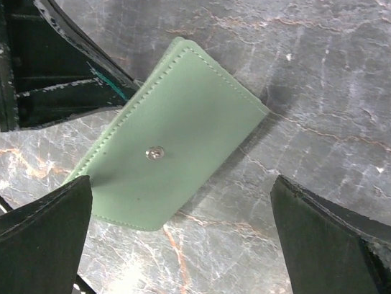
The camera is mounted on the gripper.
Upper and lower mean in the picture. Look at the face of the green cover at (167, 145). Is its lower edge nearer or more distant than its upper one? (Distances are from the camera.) More distant.
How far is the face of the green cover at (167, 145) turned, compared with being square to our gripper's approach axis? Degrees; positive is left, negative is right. -23
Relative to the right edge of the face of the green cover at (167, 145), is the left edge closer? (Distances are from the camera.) Yes.
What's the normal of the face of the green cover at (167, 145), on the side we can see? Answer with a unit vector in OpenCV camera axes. [0.41, 0.60, -0.69]
